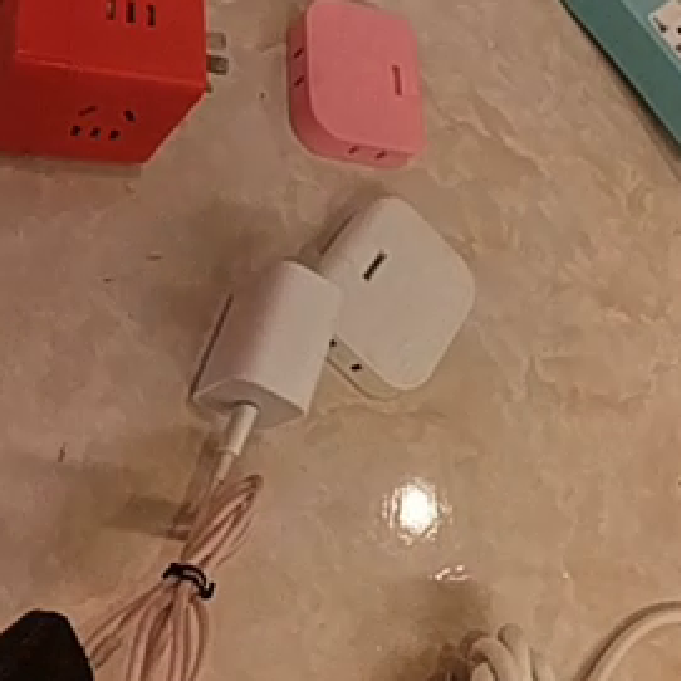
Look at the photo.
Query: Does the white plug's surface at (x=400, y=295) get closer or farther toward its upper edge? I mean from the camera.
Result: farther
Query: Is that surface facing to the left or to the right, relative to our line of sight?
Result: to the right
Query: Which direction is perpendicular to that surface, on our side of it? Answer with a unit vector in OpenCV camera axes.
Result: [0.49, -0.24, -0.84]
